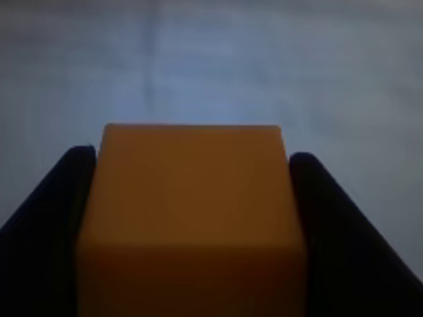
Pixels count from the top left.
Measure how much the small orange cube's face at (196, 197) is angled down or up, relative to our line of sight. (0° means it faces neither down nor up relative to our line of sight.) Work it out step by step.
Normal (right, down, forward): [0.07, -0.78, -0.62]
Result: up by 49 degrees

